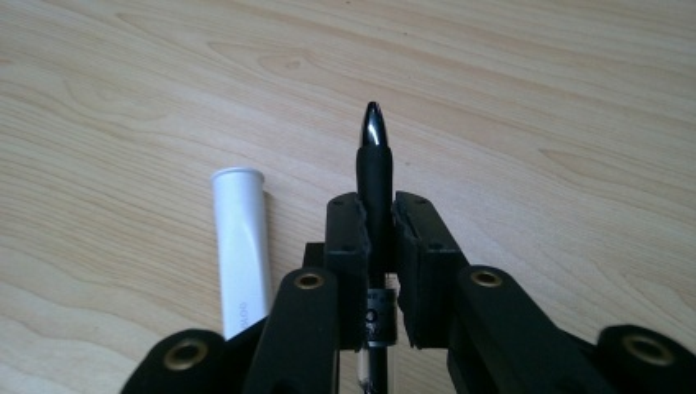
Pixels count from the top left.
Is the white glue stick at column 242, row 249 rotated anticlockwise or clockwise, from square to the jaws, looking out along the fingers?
Anticlockwise
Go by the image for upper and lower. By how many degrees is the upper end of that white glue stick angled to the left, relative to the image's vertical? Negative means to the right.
4
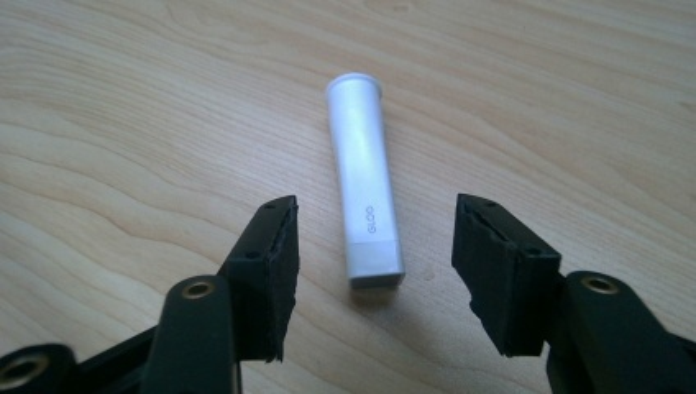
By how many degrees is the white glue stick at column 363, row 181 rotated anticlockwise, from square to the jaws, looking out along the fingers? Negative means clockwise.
9
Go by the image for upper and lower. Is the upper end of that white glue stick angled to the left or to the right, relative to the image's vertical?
To the left
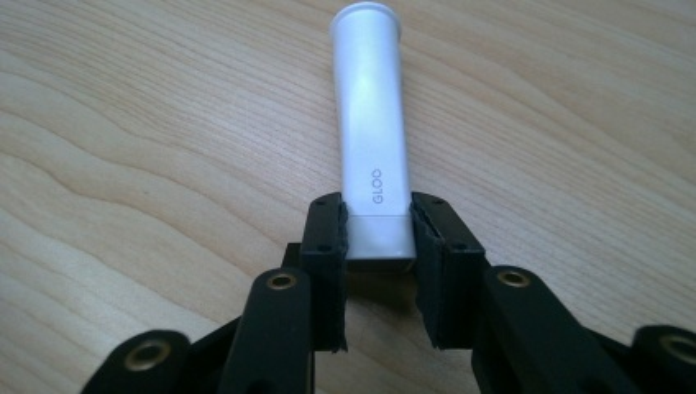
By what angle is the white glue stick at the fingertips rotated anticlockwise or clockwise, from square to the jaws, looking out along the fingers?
3 degrees anticlockwise
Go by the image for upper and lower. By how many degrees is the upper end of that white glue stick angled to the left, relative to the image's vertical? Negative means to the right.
4
